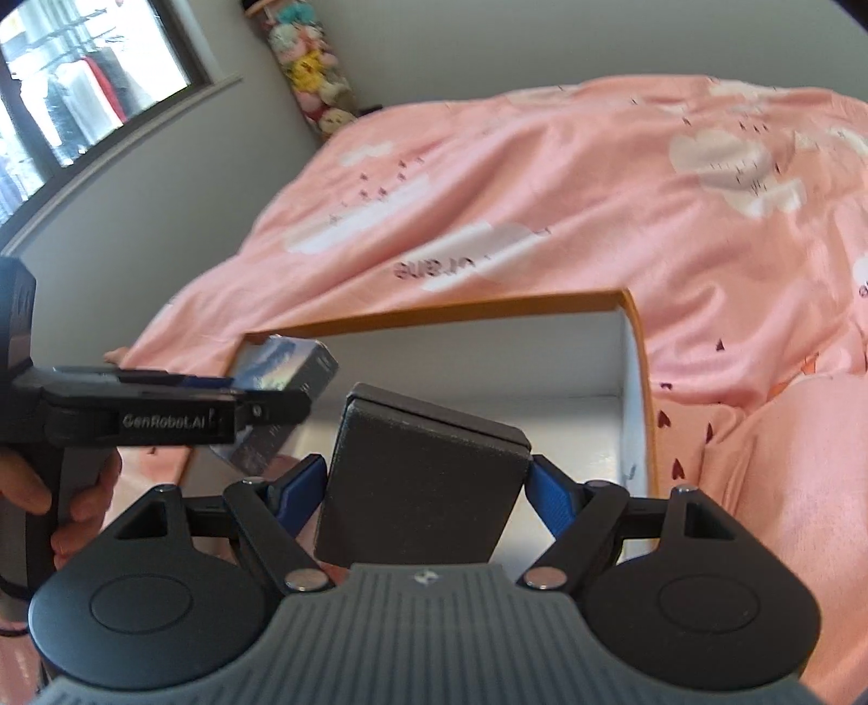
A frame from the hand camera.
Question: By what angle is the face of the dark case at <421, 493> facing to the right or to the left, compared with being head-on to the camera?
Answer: 2 deg to the right

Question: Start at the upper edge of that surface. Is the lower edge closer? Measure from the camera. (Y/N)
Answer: N

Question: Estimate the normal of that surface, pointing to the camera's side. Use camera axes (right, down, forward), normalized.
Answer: [0.07, 0.08, -0.99]

